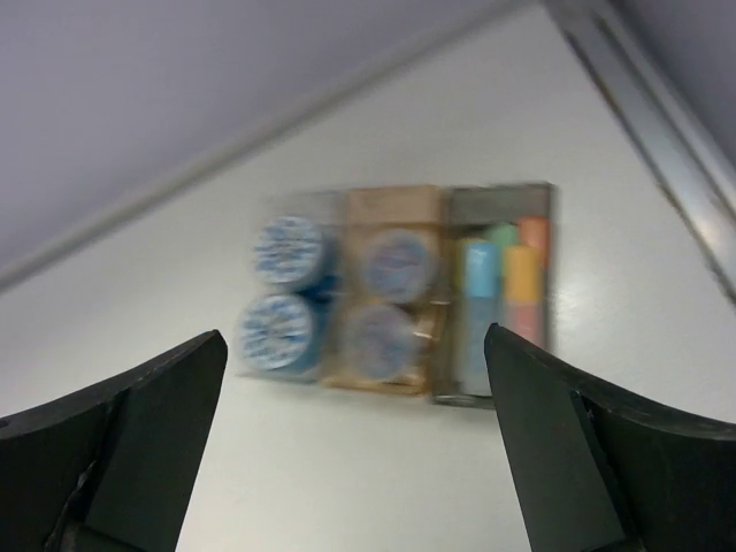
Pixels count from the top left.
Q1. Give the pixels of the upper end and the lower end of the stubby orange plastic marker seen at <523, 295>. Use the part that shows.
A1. <521, 245> and <525, 345>

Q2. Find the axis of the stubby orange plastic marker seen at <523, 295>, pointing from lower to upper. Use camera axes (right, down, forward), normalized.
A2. (0.07, -0.95, 0.31)

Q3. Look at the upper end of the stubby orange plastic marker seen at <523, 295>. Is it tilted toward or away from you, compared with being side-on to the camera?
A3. away

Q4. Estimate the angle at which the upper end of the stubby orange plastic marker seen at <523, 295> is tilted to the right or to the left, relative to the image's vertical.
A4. 2° left

